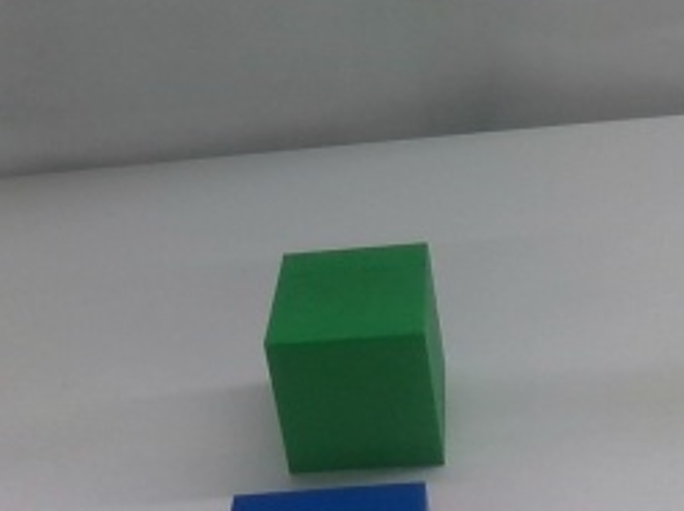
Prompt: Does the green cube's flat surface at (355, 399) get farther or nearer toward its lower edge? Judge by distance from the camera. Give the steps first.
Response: Normal (right, down, forward): [-0.02, 0.61, -0.79]
Result: Farther

